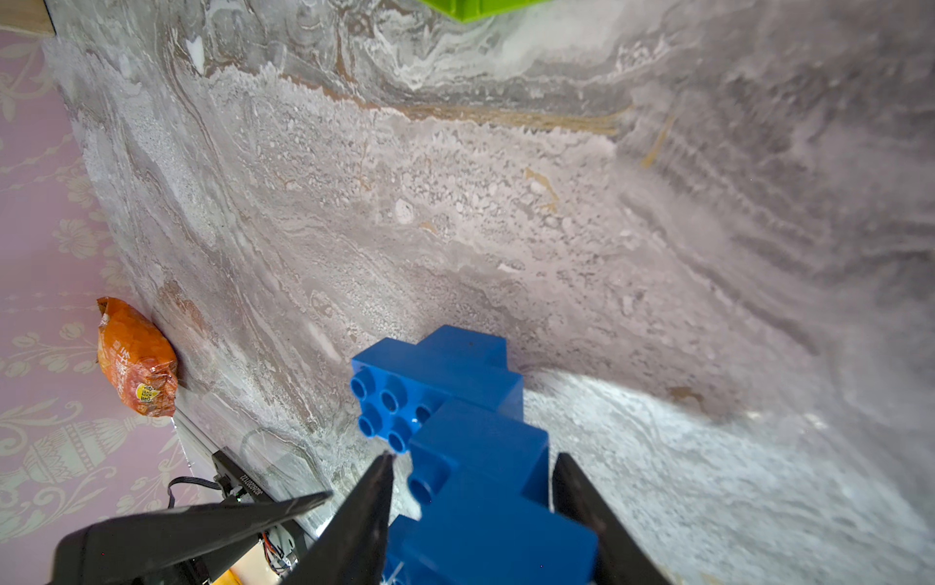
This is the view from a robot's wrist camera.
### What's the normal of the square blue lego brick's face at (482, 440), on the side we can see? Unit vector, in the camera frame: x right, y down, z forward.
[-0.03, -0.91, -0.40]

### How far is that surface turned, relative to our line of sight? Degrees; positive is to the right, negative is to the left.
-1

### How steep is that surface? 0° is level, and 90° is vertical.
87 degrees

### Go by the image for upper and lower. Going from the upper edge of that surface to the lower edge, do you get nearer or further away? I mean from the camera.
nearer

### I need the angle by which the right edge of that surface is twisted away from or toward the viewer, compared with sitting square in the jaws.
2 degrees toward

